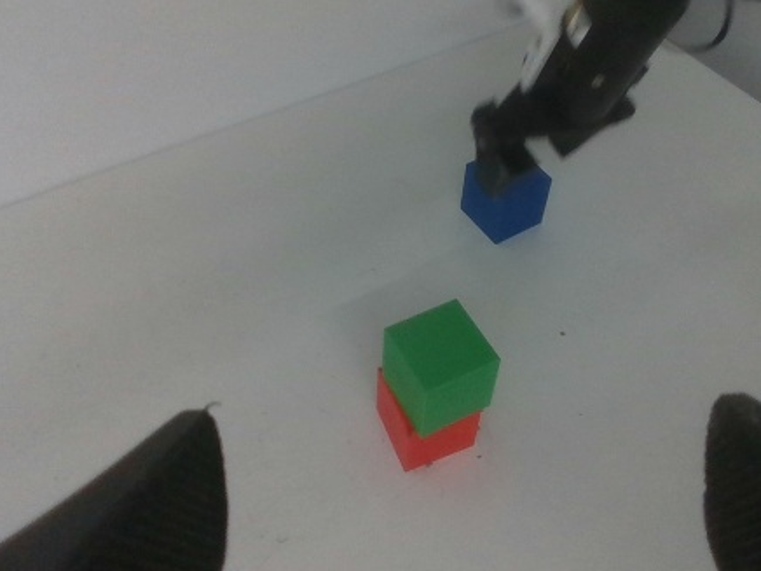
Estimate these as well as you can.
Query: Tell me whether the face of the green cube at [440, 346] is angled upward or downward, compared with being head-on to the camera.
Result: upward
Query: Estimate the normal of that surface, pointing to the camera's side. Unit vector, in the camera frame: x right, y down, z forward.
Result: (-0.02, -0.57, -0.82)
